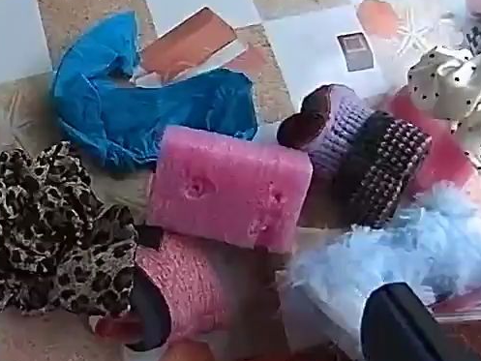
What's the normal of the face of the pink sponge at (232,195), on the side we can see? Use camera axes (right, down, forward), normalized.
x=-0.01, y=0.42, z=-0.91
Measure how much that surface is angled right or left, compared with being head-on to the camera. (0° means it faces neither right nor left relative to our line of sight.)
Left by 2 degrees.
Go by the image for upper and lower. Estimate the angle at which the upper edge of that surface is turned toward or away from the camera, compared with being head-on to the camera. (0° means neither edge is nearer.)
Toward by 27 degrees.
